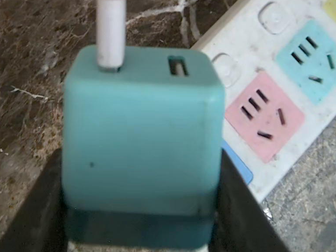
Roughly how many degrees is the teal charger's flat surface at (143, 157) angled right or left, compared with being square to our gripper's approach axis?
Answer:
Left by 2 degrees
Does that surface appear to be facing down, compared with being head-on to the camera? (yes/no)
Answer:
Yes
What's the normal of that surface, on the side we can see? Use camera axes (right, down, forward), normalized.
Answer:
(0.08, 0.53, -0.84)
